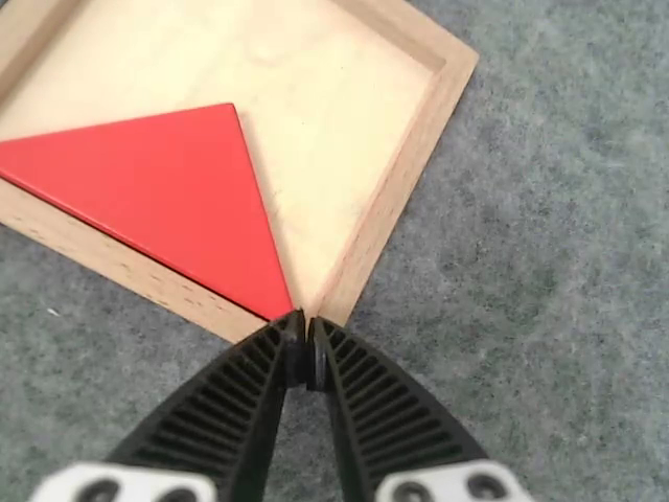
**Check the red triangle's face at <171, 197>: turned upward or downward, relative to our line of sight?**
upward

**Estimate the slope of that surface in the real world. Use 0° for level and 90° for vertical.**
2°

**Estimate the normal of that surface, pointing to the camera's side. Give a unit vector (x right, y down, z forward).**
[0.27, -0.10, -0.96]

